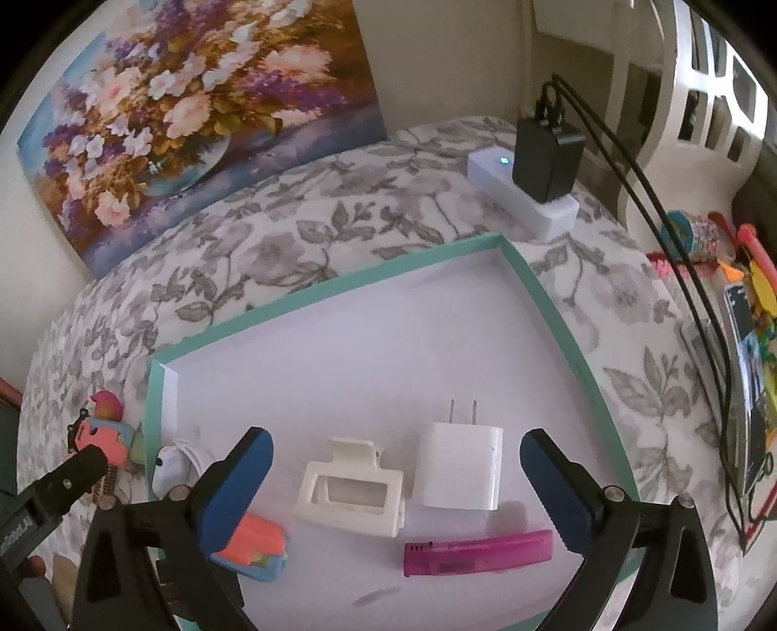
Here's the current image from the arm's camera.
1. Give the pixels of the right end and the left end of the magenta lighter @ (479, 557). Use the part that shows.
(554, 545) and (403, 559)
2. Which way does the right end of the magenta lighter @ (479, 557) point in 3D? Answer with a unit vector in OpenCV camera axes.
[0.99, -0.08, -0.15]
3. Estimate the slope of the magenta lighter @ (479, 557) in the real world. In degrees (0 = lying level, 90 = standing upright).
0 degrees.
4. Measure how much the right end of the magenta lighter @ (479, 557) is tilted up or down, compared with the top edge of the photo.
6 degrees up.
